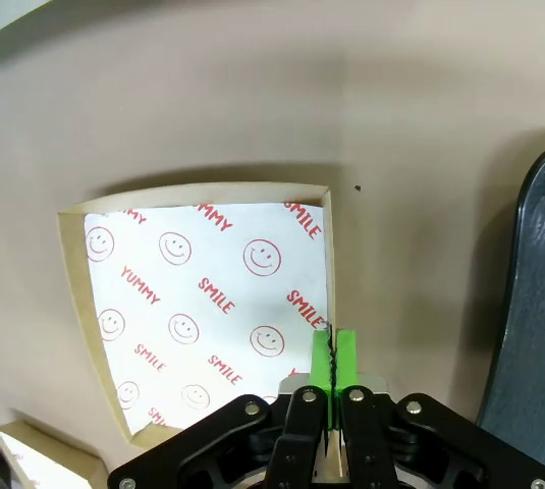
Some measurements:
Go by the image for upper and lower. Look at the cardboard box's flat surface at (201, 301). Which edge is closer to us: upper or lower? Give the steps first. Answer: Normal (right, down, forward): [-0.23, 0.25, -0.94]
Result: the upper edge
